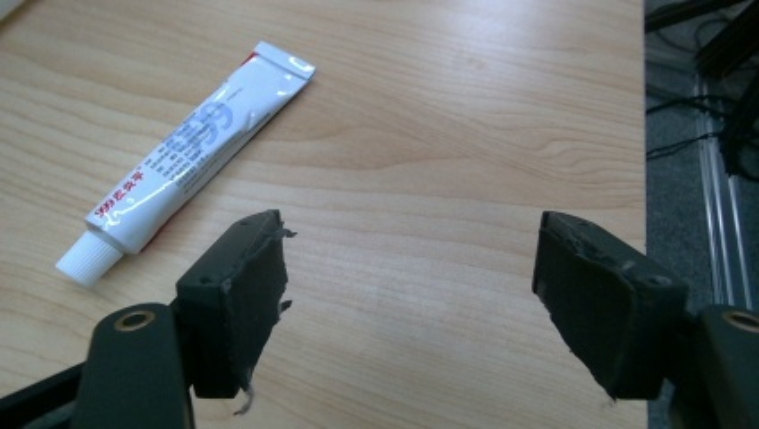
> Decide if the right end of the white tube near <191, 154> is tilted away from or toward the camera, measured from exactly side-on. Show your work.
Ends: right <299, 52>; left <66, 275>
Axis, left to right (right, down, forward): x=0.49, y=-0.75, z=0.45
Result: Away
